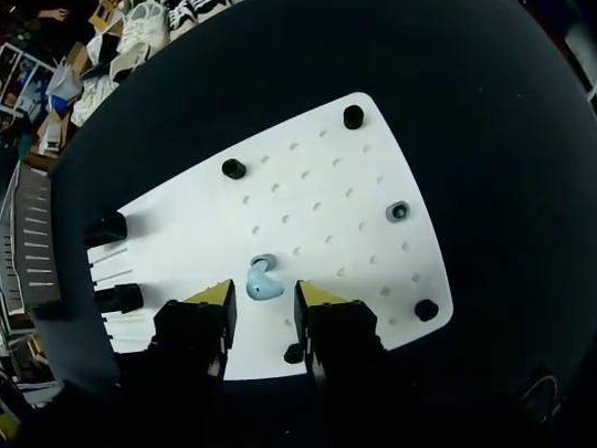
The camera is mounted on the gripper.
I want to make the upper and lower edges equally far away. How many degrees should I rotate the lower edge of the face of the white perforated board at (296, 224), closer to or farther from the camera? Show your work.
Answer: Normal (right, down, forward): (-0.17, -0.03, -0.98)
Result: turn it farther from the camera by 2 degrees
